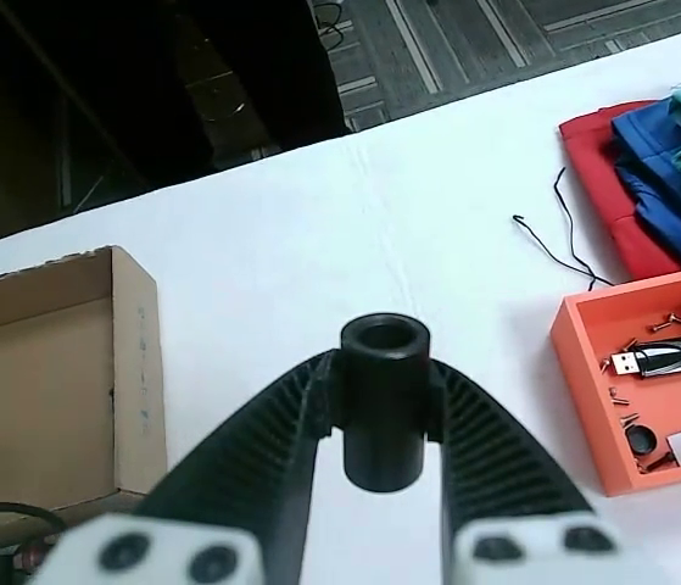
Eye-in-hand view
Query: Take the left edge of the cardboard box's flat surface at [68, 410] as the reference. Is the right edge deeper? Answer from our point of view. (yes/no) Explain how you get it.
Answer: Normal (right, down, forward): x=-0.21, y=-0.42, z=-0.88
Result: No.
